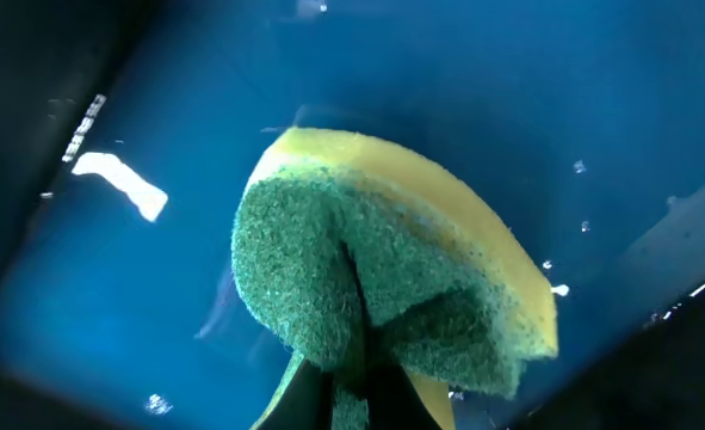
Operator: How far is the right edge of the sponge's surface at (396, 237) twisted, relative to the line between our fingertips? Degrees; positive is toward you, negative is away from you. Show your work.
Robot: Normal (right, down, forward): x=-0.11, y=0.31, z=-0.94
Line between the fingertips: x=1.00, y=0.01, z=0.00
Result: 6
